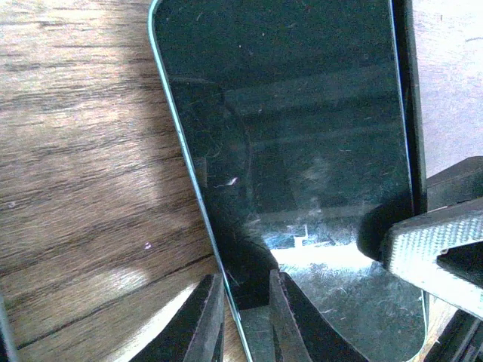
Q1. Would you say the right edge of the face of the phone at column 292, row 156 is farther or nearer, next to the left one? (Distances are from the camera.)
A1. Farther.

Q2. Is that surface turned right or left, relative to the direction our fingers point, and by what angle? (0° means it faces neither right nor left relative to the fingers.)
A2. 14 degrees right.

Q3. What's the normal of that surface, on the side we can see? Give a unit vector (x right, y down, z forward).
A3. x=0.22, y=0.20, z=-0.95

